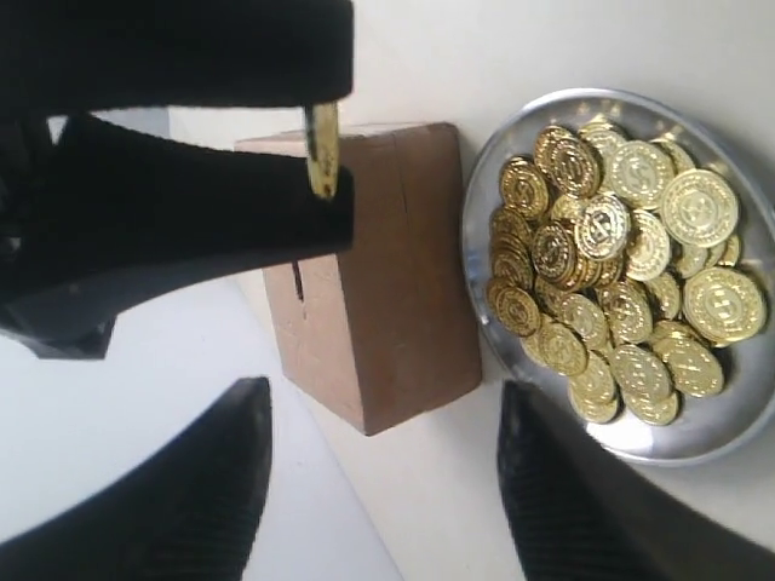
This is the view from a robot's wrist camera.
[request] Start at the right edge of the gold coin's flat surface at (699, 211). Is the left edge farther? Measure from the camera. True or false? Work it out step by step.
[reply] Normal (right, down, forward): [-0.84, 0.23, -0.50]
Result: true
